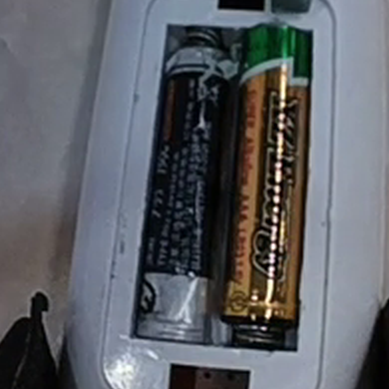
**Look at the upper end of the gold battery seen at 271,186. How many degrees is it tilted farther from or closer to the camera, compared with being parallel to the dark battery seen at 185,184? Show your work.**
Ends: upper 281,26; lower 258,346
Axis, lower to upper (right, down, forward): x=0.10, y=-0.98, z=0.19
Other ends: upper 200,27; lower 170,340
Other axis, lower to upper: x=0.09, y=-0.98, z=0.19
Result: 0 degrees

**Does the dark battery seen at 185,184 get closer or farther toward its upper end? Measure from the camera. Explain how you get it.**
Ends: upper 200,27; lower 170,340
Axis, lower to upper (right, down, forward): x=0.09, y=-0.98, z=0.19
Result: farther

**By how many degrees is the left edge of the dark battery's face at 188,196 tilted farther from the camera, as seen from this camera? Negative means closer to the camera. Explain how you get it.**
Normal (right, down, forward): x=-0.11, y=-0.20, z=-0.97
Result: 7

